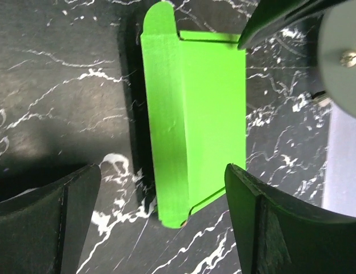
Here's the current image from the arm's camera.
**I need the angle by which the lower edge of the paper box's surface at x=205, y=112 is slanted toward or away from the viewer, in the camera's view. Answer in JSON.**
{"direction": "away", "degrees": 5}

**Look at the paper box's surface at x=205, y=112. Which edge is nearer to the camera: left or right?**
The left edge.

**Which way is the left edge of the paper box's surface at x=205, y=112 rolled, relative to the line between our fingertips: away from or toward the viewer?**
Toward.

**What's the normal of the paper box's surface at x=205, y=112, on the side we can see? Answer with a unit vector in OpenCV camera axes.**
(0.74, 0.11, -0.66)

